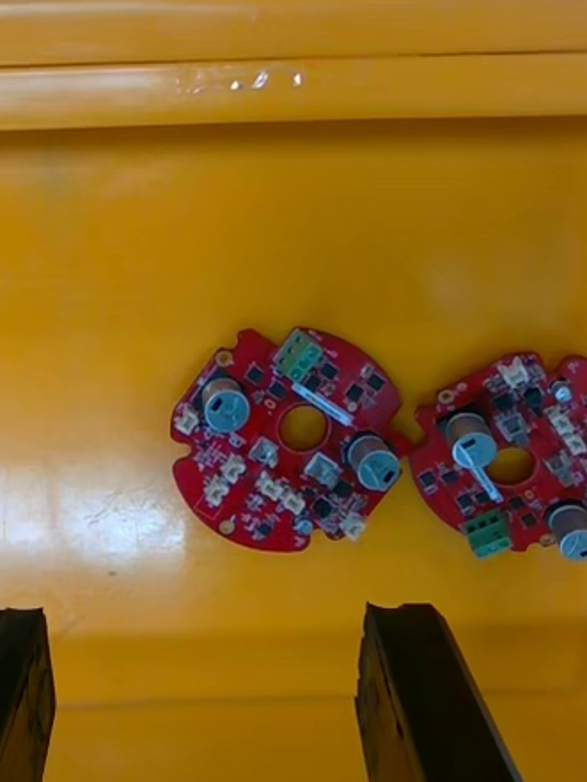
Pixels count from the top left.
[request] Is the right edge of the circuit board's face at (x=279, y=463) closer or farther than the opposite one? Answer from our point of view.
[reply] farther
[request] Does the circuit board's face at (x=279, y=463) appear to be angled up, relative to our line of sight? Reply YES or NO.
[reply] NO
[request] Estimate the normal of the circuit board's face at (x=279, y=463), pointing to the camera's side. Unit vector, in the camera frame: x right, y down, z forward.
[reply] [0.20, 0.32, -0.93]
